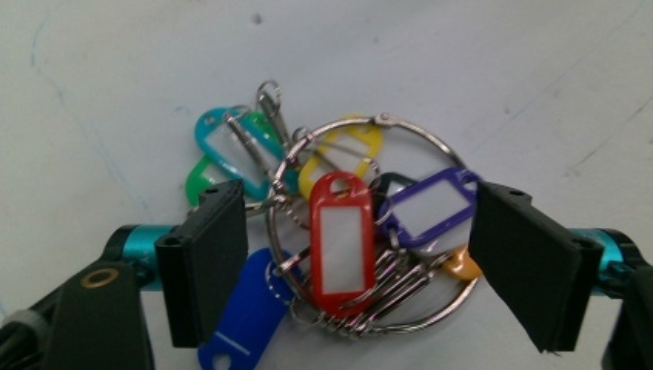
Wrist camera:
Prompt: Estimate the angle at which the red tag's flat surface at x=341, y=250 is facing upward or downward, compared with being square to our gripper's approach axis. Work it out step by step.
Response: Normal (right, down, forward): [0.17, -0.13, -0.98]
Fingers: [0.00, -0.30, 0.95]
Result: Upward by 25°

